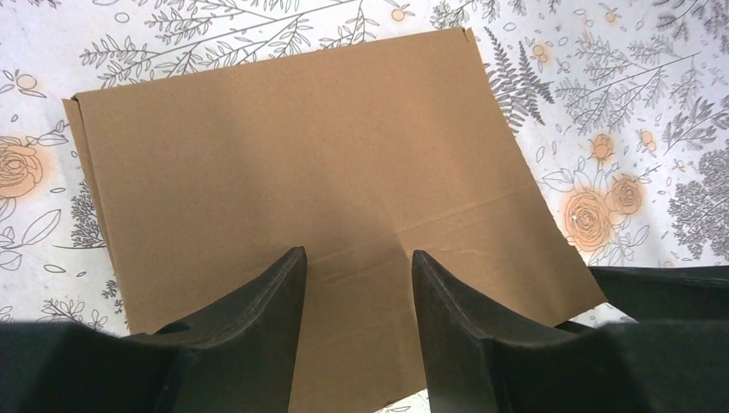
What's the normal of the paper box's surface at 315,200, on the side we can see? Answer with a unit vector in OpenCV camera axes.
[0.19, -0.23, -0.95]

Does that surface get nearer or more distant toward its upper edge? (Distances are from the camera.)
more distant

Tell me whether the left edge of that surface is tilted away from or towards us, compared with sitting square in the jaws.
towards us

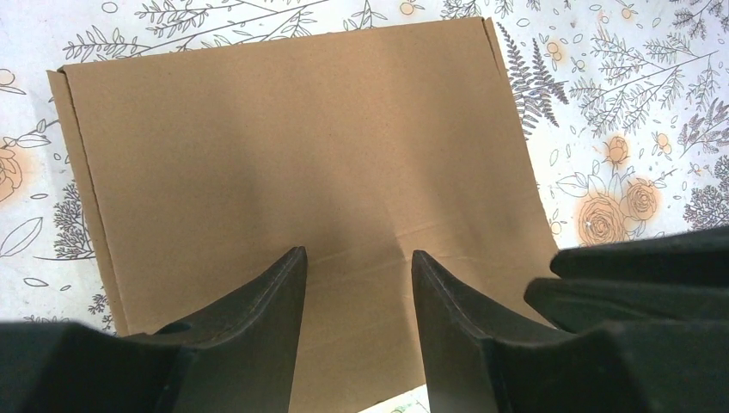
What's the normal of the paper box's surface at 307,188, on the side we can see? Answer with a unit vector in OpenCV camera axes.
[0.26, -0.15, -0.95]

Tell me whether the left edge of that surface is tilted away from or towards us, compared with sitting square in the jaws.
towards us

